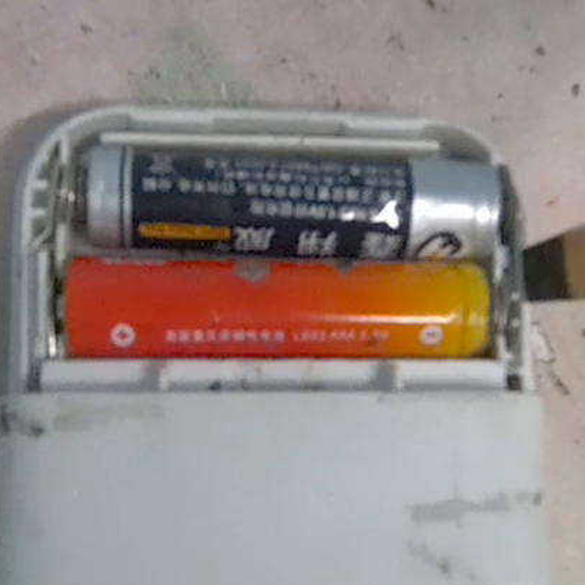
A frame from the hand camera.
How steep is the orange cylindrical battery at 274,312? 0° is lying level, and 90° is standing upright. 3 deg
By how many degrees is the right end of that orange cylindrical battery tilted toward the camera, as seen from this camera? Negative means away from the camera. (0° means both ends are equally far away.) -5
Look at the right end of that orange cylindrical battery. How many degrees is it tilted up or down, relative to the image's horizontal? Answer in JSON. {"direction": "down", "degrees": 1}
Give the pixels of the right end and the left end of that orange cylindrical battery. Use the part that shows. 486,317 and 62,307
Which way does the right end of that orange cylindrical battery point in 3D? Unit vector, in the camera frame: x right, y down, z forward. x=0.99, y=0.02, z=0.10
